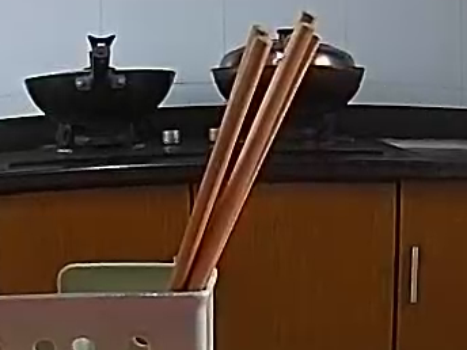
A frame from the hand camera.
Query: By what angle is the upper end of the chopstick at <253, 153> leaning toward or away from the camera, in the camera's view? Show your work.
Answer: Ends: upper <316, 17>; lower <191, 291>
Axis, lower to upper (right, down, forward): [0.39, -0.89, -0.21]
Result: toward the camera by 11 degrees
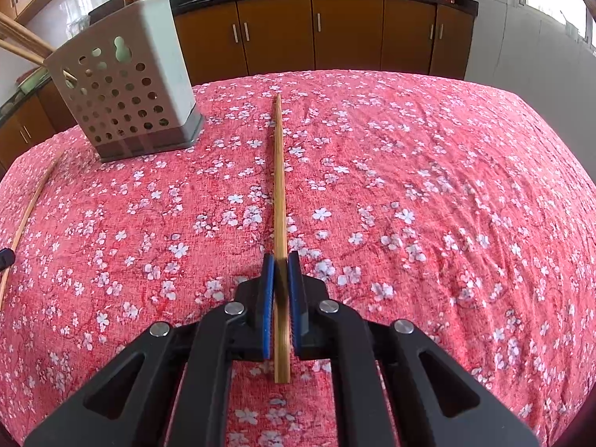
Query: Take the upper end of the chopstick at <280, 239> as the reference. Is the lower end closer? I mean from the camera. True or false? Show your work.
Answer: Ends: lower <283, 383>; upper <278, 94>
Axis, upper to lower (right, down, forward): [0.06, 0.81, -0.58]
Result: true
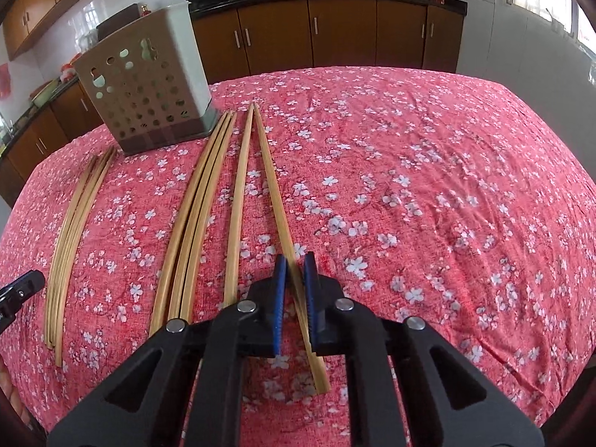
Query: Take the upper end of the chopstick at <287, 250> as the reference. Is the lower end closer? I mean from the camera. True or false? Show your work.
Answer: Ends: lower <323, 393>; upper <256, 104>
Axis, upper to lower (right, down, forward): [0.22, 0.82, -0.53]
Result: true
